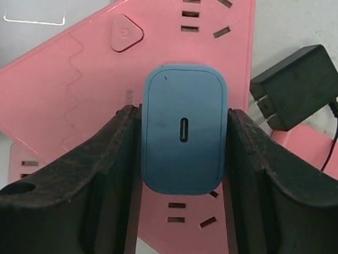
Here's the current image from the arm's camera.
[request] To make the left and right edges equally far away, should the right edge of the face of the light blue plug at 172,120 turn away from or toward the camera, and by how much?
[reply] Turn it toward the camera by 2°
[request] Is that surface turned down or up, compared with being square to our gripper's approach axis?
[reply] Up
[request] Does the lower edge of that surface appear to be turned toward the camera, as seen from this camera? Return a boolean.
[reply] False
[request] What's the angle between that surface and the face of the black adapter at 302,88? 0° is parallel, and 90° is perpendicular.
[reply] 12°
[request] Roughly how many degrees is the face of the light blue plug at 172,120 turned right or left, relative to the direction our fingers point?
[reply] Right by 6°
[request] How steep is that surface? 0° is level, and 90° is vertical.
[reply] 12°
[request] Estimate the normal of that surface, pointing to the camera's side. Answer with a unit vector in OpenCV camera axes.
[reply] [0.03, 0.24, -0.97]
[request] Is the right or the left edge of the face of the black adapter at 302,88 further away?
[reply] Right
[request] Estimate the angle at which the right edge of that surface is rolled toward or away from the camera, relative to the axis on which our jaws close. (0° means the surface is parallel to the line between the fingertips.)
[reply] Away by 13°
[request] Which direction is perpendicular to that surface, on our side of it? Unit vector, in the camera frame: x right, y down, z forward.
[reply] [0.18, 0.10, -0.98]
